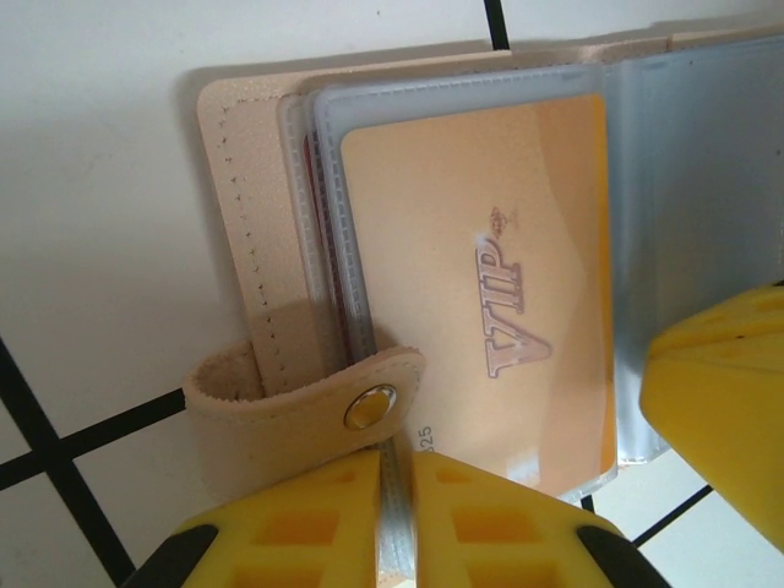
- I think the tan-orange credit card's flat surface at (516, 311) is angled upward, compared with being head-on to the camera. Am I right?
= No
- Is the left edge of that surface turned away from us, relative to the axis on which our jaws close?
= No
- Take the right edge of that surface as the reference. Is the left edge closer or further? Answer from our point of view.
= Closer
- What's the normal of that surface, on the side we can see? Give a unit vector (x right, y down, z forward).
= (0.38, 0.17, -0.91)
